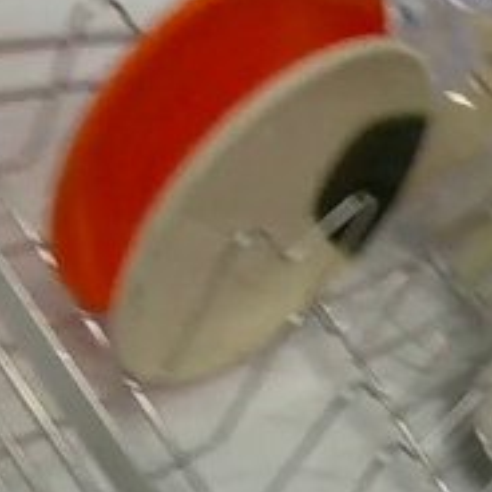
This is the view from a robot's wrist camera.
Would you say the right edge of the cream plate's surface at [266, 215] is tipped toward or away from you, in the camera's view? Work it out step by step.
Normal (right, down, forward): [0.69, 0.62, -0.38]
Result: Away from me

